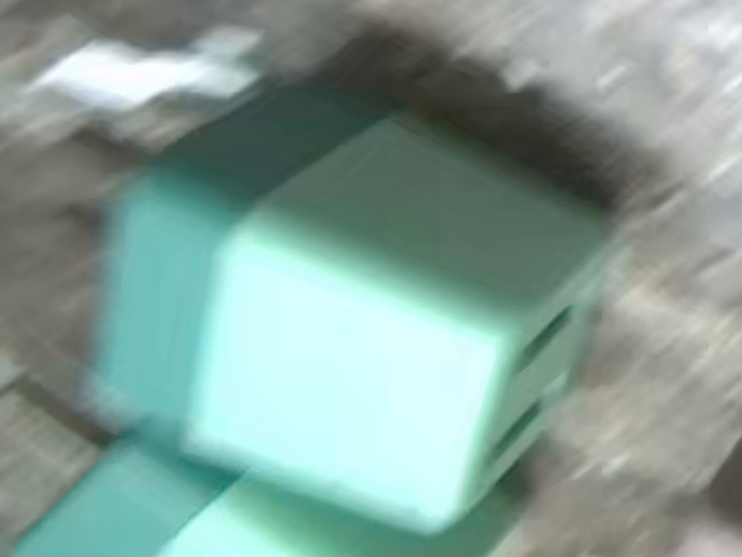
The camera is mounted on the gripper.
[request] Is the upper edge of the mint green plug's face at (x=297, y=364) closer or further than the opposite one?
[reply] closer
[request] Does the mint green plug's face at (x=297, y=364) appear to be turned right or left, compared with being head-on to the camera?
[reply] left
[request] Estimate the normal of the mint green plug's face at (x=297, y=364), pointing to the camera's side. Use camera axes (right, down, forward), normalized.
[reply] (-0.57, 0.54, -0.62)
